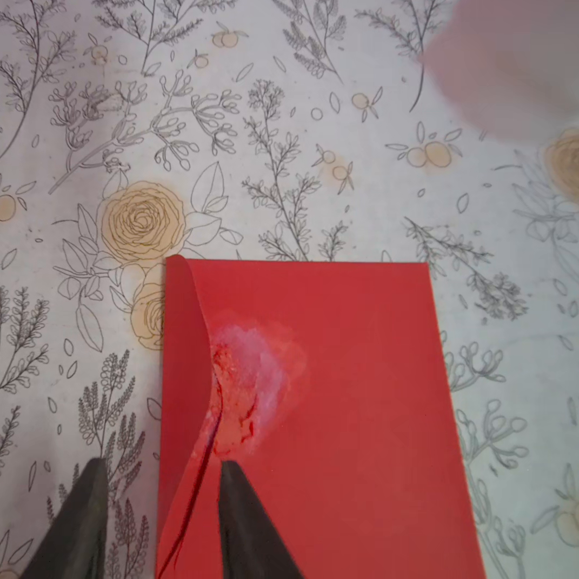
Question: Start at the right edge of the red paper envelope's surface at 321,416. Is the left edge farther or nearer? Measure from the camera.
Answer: Nearer

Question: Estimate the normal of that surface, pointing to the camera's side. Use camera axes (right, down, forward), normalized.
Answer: x=0.33, y=-0.24, z=-0.91

